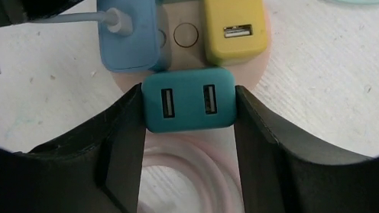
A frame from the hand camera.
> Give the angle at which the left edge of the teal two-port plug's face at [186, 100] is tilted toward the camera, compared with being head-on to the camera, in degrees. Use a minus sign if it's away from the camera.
-3
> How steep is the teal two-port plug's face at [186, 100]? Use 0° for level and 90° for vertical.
1 deg
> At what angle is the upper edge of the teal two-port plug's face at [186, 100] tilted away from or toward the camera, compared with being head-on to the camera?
3 deg toward the camera
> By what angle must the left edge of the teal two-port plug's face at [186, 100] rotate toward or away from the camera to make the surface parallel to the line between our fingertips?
turn it 1 deg toward the camera
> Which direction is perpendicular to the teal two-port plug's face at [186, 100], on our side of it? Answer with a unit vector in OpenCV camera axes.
x=-0.04, y=0.08, z=-1.00
